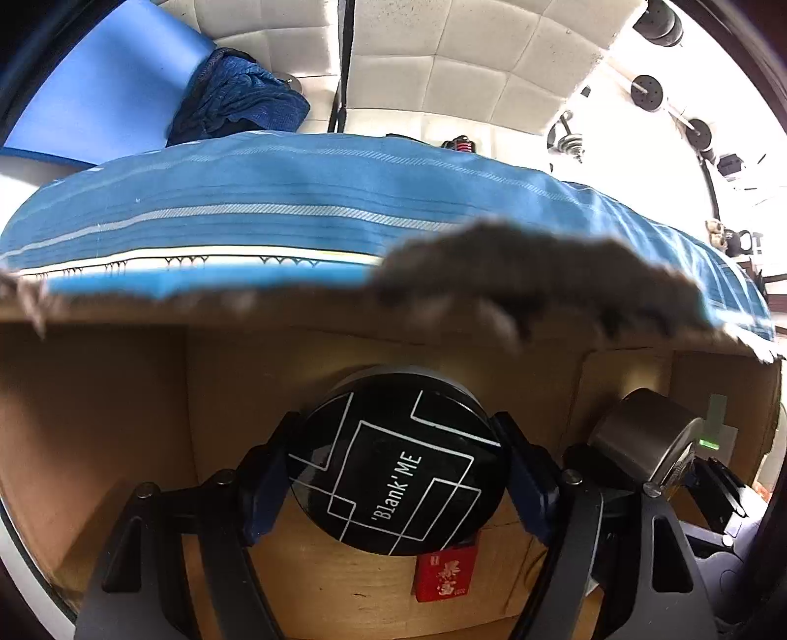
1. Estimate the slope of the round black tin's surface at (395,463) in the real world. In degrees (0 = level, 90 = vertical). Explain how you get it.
Normal (right, down, forward): [-0.05, 0.09, -0.99]
Up: [0.14, 0.01, -0.99]
Result: 12°
